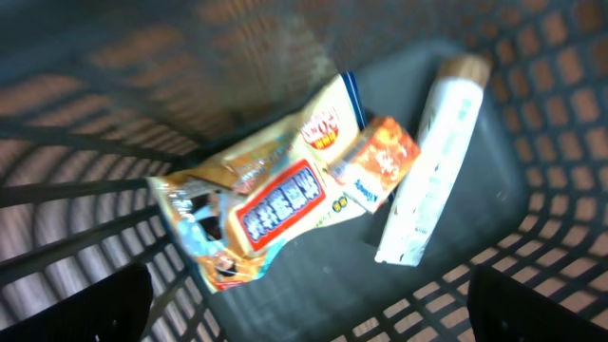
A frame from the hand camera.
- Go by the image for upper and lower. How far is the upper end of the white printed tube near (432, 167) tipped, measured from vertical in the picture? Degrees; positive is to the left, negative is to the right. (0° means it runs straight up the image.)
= -19
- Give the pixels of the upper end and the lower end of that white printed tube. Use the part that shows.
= (471, 55) and (396, 270)
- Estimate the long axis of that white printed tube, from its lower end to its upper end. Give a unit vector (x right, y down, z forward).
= (0.32, -0.95, -0.03)
